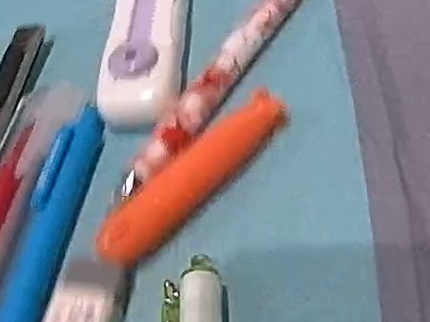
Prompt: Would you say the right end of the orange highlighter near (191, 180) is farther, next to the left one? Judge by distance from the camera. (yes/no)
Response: yes

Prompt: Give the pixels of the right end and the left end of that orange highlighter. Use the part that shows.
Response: (279, 98) and (103, 264)

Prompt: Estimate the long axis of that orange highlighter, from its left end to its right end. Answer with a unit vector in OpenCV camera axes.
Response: x=0.68, y=-0.64, z=0.36

